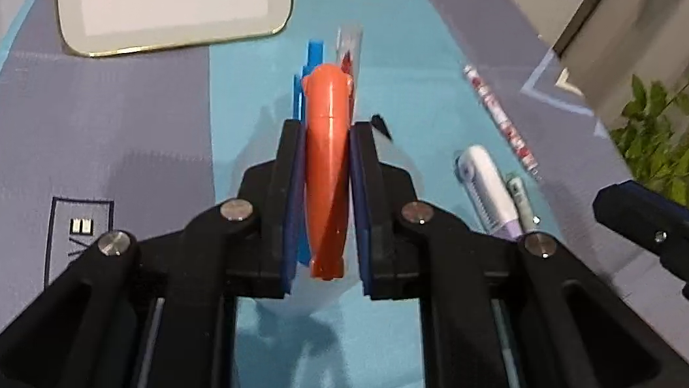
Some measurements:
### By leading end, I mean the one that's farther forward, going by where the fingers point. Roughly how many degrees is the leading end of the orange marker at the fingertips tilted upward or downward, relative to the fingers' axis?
47 deg up

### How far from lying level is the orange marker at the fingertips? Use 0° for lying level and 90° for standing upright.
22 deg

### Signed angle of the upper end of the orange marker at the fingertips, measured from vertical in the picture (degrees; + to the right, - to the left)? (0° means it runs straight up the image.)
-1

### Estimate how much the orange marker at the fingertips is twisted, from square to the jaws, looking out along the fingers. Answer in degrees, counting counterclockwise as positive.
2

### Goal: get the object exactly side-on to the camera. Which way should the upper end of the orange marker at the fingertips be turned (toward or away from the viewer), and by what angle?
turn it 8 deg toward the viewer

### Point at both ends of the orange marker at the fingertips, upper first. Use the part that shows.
(x=326, y=63) and (x=330, y=281)

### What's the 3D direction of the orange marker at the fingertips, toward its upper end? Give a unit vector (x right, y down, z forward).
[-0.03, -1.00, 0.08]

